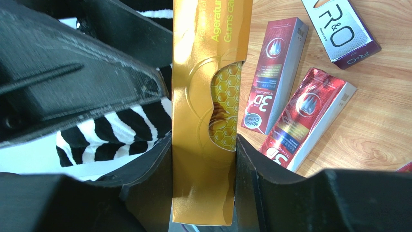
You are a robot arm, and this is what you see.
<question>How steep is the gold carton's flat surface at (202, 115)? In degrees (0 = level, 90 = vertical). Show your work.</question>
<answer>Normal (right, down, forward): (-0.01, 0.22, -0.97)
Up: (-0.76, -0.15, -0.63)
Result: 54 deg</answer>
